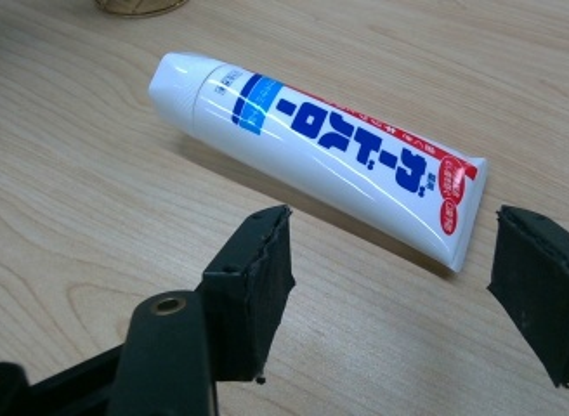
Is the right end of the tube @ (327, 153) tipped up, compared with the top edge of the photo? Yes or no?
No
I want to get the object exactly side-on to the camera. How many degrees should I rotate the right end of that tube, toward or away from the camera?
Turn it 13 degrees away from the camera
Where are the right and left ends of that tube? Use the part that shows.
(483, 222) and (152, 76)
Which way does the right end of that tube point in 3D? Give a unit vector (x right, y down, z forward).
[0.88, 0.41, -0.23]
